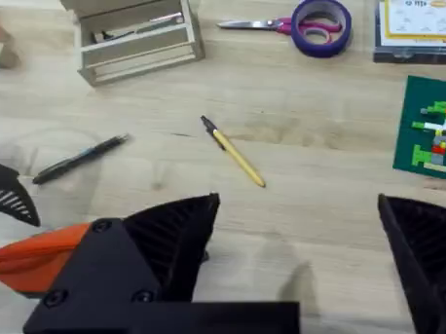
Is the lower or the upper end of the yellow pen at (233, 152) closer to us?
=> lower
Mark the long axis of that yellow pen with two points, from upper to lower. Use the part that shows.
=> (200, 117) and (264, 186)
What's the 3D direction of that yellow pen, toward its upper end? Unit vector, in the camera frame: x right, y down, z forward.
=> (-0.59, -0.68, 0.43)
